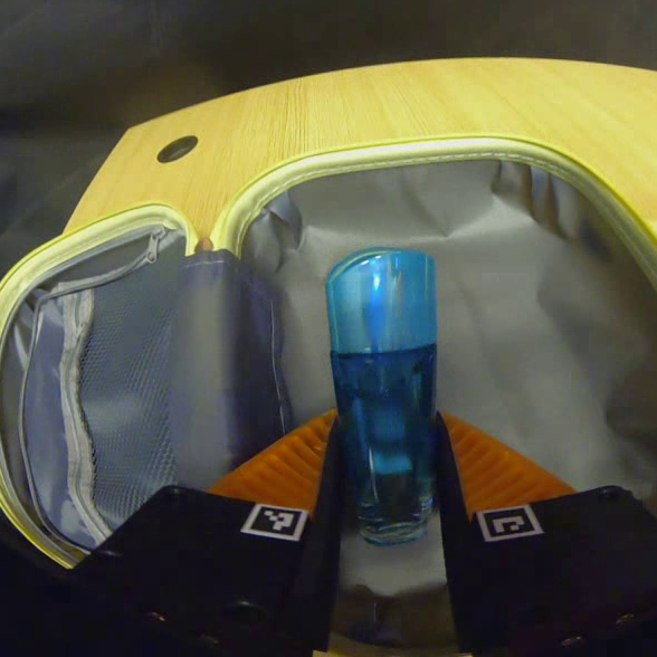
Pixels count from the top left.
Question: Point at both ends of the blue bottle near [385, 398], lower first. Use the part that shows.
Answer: [403, 543] and [371, 249]

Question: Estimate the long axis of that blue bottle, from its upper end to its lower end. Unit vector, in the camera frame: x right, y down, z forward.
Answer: (0.08, 0.99, 0.09)

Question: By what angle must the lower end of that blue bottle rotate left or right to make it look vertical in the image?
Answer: turn it 6° left

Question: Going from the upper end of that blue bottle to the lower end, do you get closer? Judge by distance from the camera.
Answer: no

